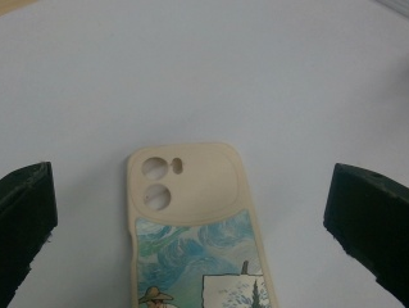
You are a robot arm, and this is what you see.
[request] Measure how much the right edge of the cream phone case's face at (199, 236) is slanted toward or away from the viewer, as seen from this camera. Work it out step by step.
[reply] Normal (right, down, forward): x=0.16, y=-0.51, z=-0.85
Result: away by 9 deg
